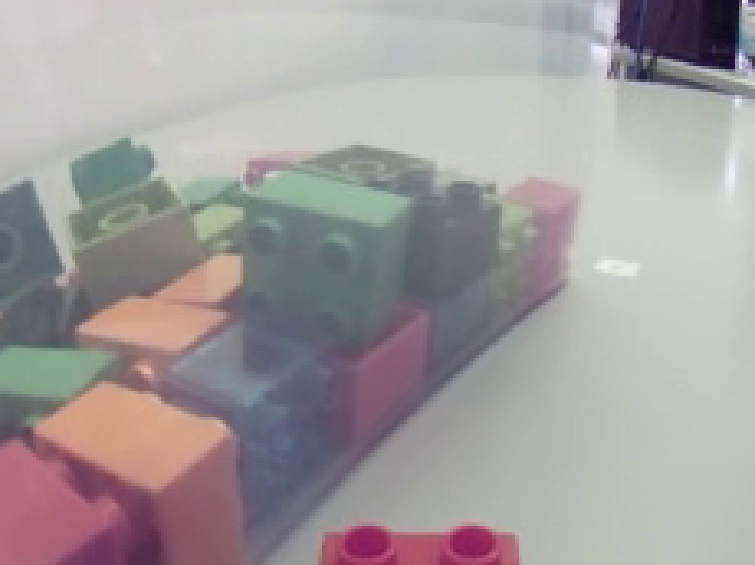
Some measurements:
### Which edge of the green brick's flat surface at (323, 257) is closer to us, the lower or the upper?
The upper edge

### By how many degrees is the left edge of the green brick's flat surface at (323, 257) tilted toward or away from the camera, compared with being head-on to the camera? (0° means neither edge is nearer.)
55 degrees toward the camera

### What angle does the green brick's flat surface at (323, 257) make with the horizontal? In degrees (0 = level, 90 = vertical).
85 degrees

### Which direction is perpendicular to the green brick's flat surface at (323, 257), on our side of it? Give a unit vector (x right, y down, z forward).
[0.83, 0.26, -0.49]

